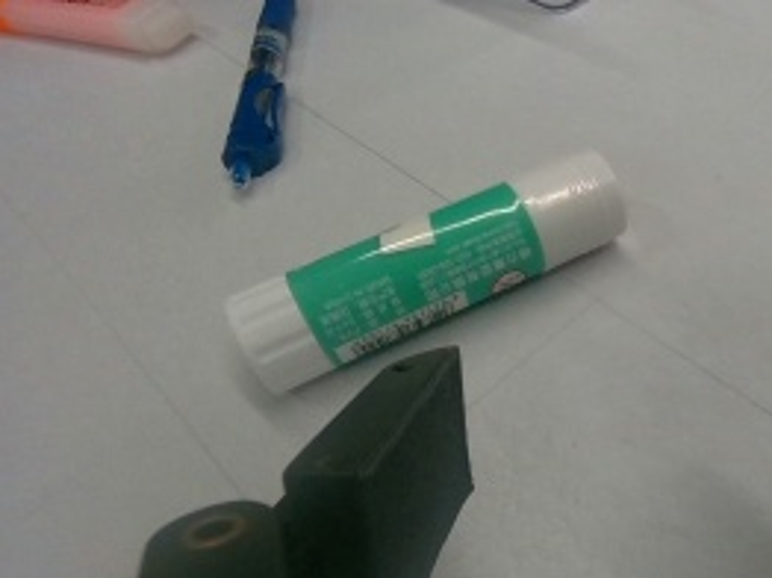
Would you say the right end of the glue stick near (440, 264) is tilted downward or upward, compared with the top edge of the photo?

Upward

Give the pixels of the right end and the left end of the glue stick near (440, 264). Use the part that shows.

(618, 182) and (242, 356)

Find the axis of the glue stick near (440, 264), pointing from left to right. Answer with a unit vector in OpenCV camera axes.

x=0.89, y=-0.45, z=0.03

